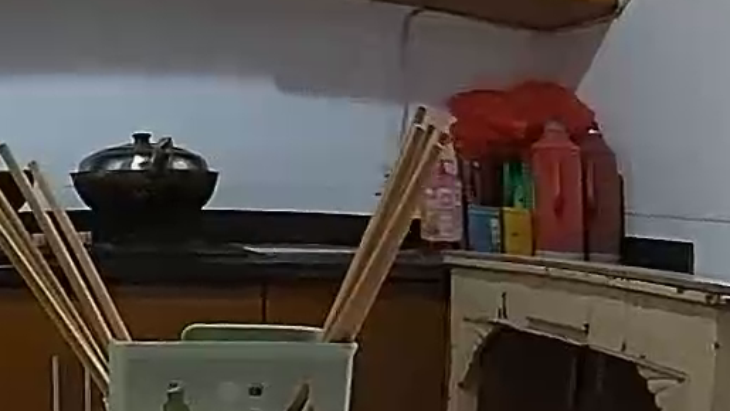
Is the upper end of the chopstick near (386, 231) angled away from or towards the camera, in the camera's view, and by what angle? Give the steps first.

Ends: upper (432, 116); lower (334, 345)
Axis, lower to upper (right, down, forward): x=0.42, y=-0.91, z=0.06
Result: away from the camera by 3°

